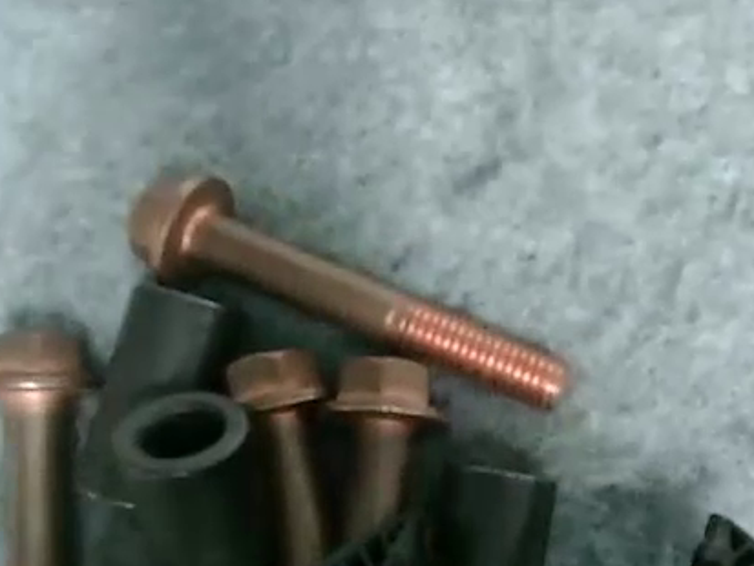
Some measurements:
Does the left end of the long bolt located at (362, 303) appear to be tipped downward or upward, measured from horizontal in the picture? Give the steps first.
Ends: left (132, 208); right (568, 388)
Result: Up

